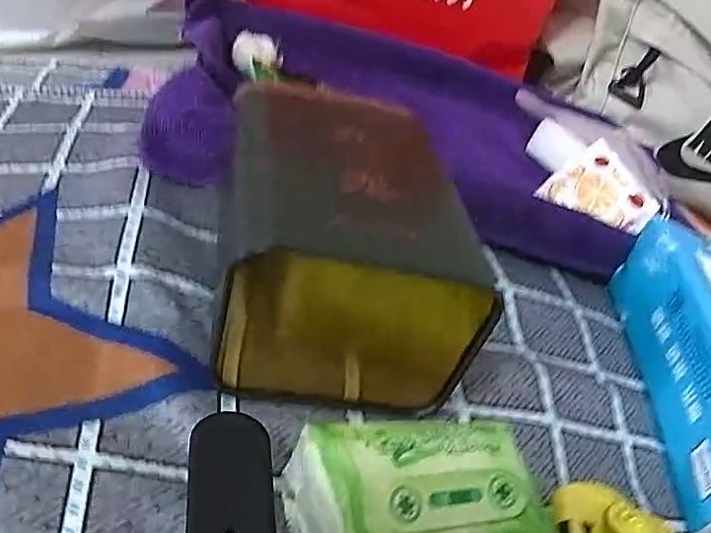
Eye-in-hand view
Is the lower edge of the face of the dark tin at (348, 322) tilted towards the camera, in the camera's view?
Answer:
No
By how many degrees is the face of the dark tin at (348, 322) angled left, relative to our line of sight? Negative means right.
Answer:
-8
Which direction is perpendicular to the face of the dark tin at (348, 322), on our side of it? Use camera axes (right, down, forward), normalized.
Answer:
[0.11, 0.63, -0.77]
